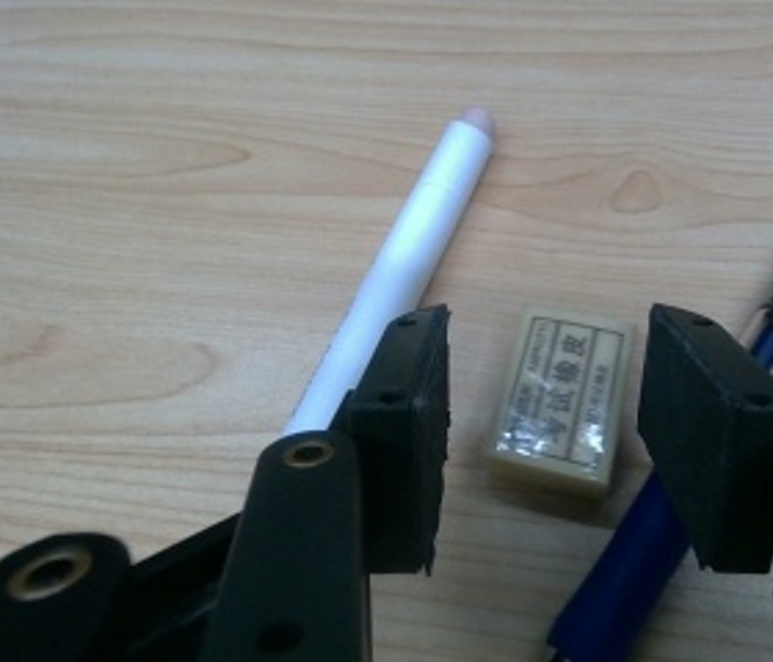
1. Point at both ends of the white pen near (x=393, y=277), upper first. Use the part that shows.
(x=486, y=111) and (x=300, y=443)
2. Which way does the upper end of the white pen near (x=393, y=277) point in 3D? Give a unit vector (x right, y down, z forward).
(0.43, -0.81, 0.41)
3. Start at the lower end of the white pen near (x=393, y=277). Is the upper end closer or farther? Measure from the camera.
farther
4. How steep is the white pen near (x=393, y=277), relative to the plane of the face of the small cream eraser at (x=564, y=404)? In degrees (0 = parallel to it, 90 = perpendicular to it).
1 degree
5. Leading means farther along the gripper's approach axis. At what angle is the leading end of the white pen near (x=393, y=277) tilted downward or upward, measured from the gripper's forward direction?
42 degrees up
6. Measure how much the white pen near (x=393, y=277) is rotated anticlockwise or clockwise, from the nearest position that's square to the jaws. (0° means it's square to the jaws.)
30 degrees clockwise
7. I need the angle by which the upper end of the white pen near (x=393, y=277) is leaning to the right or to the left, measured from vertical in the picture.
29 degrees right
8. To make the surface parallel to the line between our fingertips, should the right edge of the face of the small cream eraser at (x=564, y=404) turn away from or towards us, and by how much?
turn it 5 degrees away from us
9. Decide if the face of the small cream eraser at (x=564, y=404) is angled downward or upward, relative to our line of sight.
up
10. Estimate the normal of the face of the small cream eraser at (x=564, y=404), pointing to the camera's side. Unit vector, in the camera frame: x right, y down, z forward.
(-0.22, -0.51, -0.83)
